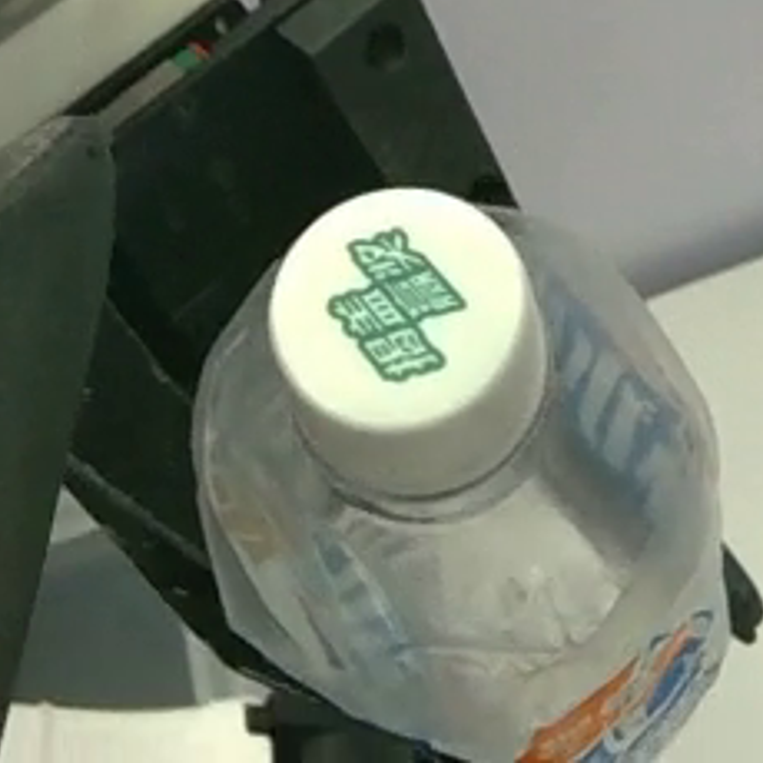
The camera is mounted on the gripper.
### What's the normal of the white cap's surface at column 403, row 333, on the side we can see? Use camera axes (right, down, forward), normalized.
x=-0.20, y=-0.25, z=-0.95

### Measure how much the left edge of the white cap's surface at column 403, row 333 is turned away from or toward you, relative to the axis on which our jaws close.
8 deg away from me

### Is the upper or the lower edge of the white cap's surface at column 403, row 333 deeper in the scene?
The upper edge

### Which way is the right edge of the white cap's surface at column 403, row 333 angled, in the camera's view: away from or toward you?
Toward me

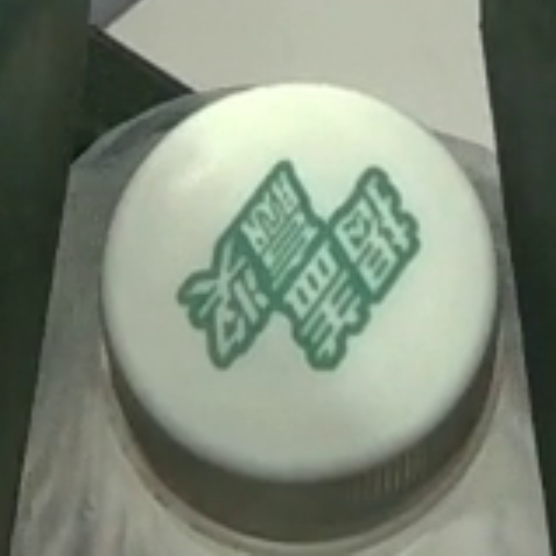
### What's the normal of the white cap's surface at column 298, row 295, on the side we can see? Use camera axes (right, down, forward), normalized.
x=-0.04, y=-0.21, z=-0.98

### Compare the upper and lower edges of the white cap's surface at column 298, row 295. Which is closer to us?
The lower edge

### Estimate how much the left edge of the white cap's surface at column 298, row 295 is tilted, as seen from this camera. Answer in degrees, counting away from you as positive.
2

